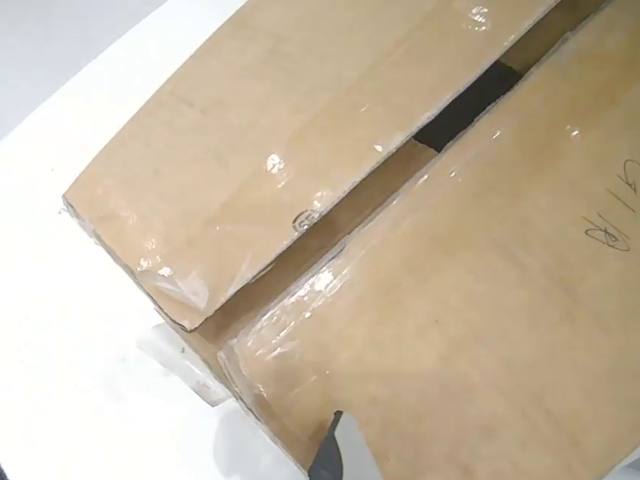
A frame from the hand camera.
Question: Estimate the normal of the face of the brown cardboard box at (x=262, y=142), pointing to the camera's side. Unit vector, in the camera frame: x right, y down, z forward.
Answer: (0.02, -0.48, -0.88)

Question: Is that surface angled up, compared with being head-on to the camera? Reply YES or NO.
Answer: YES

